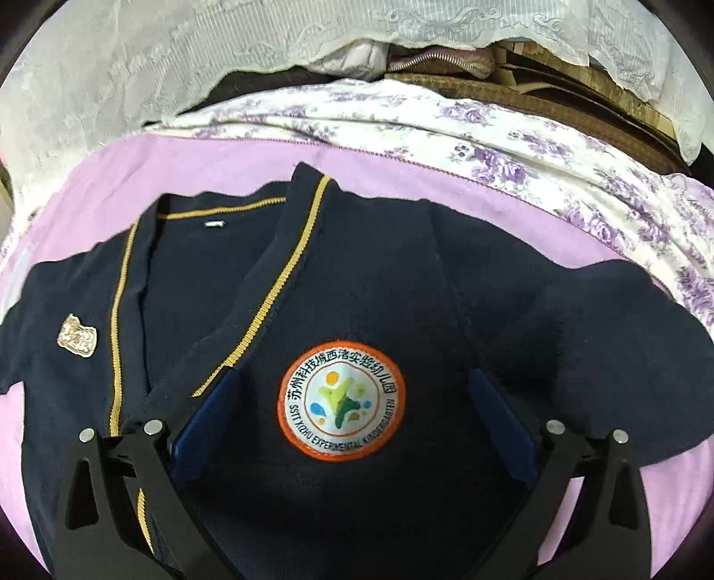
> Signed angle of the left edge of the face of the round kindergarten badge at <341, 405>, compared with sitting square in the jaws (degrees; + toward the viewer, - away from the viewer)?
-7
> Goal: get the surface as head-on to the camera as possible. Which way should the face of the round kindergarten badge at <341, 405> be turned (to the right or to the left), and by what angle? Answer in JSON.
{"turn": "right", "degrees": 8}
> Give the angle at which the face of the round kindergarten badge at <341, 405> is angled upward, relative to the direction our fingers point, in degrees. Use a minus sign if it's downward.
42
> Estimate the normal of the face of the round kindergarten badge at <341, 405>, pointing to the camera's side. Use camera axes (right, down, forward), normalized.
[-0.09, -0.45, -0.89]
